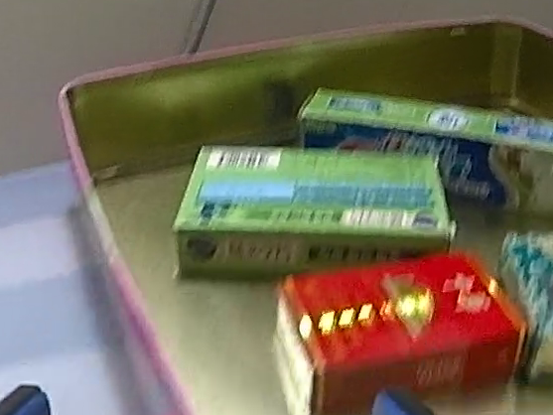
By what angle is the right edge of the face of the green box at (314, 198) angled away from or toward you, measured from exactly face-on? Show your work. Normal (right, down, forward): x=-0.03, y=-0.85, z=-0.53
Result: 0°
